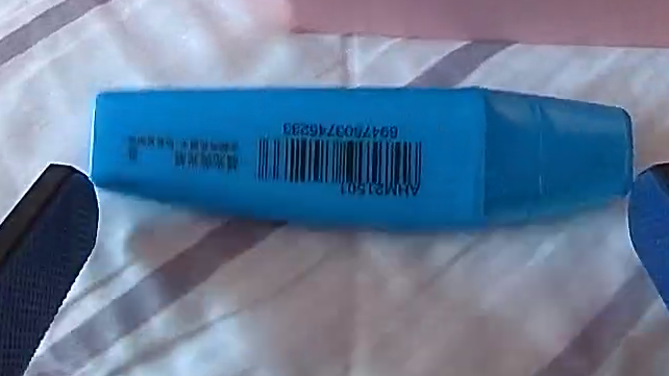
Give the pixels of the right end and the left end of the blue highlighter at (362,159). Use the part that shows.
(633,159) and (92,138)
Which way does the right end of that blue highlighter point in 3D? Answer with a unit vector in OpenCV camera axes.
[0.99, 0.05, -0.12]
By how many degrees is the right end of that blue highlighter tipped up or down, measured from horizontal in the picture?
Down by 2 deg
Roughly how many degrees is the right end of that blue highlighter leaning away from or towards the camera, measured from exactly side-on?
Towards by 6 deg
